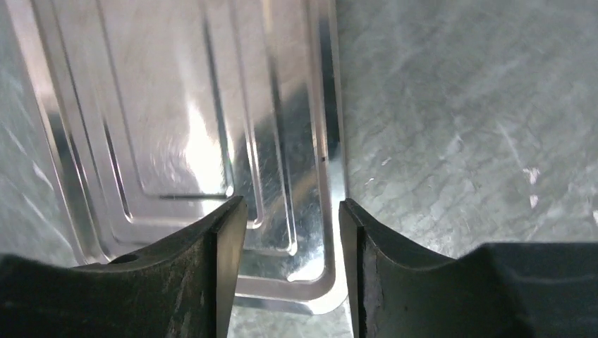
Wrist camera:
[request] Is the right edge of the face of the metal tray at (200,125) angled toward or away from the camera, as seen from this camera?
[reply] Toward the camera
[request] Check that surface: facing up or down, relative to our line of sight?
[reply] Down
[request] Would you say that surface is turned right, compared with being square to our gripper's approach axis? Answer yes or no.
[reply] No
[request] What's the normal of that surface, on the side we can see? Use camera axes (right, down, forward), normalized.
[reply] [-0.30, 0.25, -0.92]
